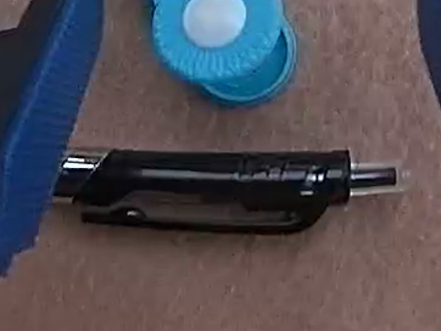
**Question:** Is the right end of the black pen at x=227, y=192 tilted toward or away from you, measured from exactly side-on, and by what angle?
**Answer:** Toward by 3 deg.

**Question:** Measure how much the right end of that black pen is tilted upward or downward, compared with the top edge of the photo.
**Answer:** Up by 3 deg.

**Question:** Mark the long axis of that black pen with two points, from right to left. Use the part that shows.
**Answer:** x=400, y=177 and x=54, y=193

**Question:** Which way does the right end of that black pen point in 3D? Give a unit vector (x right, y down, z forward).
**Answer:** x=1.00, y=-0.05, z=-0.06

